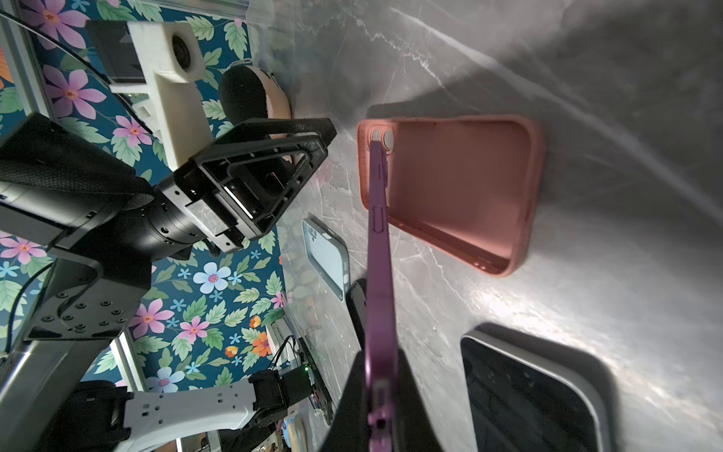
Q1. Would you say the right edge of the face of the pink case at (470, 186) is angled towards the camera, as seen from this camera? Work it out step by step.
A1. Normal (right, down, forward): (-0.87, 0.19, -0.46)
Result: Yes.

